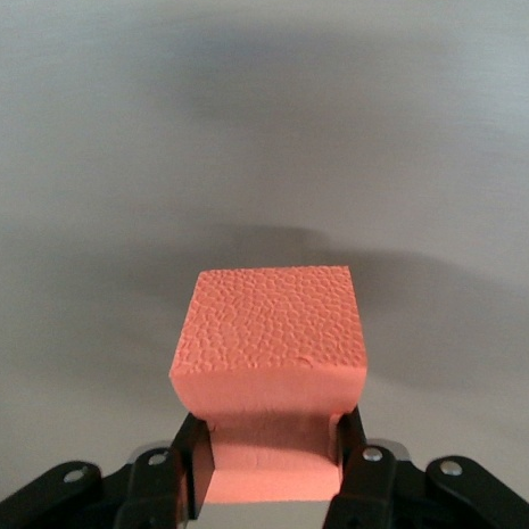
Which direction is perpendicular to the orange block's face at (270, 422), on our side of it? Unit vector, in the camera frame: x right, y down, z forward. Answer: x=-0.07, y=0.47, z=-0.88
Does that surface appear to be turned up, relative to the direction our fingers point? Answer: No
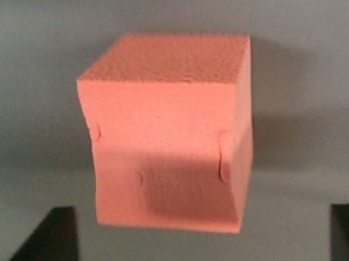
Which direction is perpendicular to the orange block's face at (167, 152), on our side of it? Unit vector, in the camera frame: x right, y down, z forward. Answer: x=-0.25, y=0.42, z=-0.87
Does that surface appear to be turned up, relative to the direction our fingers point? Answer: No
